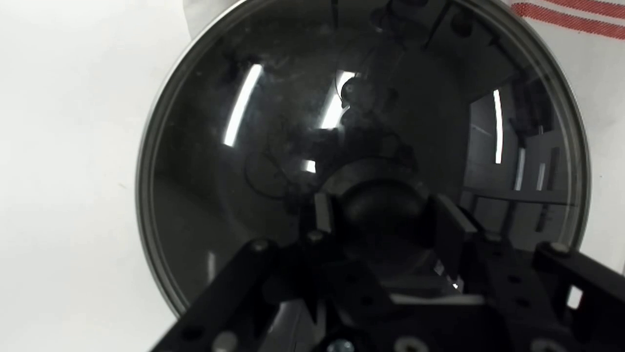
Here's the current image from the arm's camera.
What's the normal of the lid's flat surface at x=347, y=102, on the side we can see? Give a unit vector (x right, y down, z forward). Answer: x=0.04, y=0.15, z=-0.99
